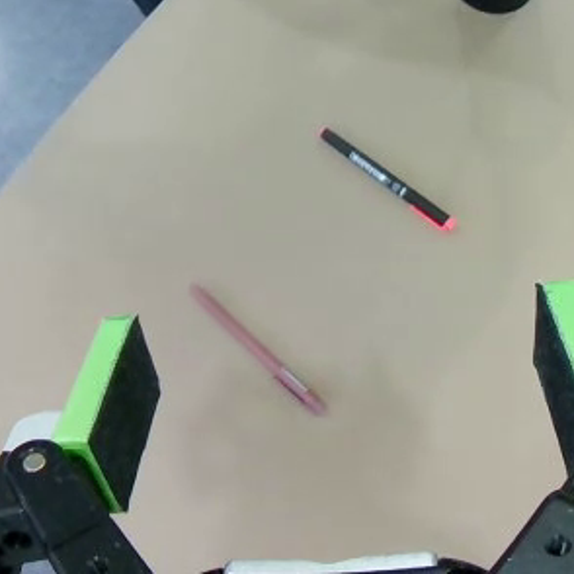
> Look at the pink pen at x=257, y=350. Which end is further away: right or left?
left
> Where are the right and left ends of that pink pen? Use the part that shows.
x=324, y=413 and x=192, y=286
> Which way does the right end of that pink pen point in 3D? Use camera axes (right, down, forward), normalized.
[0.71, 0.67, -0.20]
